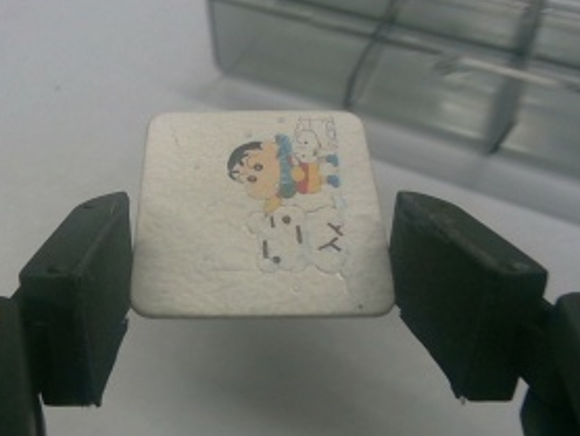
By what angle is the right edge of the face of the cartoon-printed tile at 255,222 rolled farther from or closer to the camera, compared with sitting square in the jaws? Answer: 0°
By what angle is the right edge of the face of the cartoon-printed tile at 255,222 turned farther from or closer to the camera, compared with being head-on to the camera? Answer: Farther by 3°
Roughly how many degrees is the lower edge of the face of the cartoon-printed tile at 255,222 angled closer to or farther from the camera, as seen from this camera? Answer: Closer by 27°
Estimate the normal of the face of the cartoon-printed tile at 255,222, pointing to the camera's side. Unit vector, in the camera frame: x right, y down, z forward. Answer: [0.12, -0.46, -0.88]
